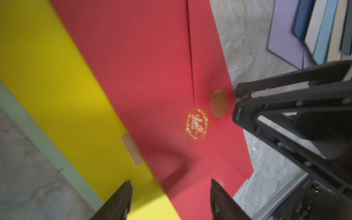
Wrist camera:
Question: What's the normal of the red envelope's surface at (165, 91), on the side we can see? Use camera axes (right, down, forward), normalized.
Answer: x=0.44, y=0.12, z=-0.89

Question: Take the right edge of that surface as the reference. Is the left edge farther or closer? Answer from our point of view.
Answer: Closer

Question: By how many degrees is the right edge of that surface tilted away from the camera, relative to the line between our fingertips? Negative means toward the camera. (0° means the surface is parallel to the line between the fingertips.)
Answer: 24

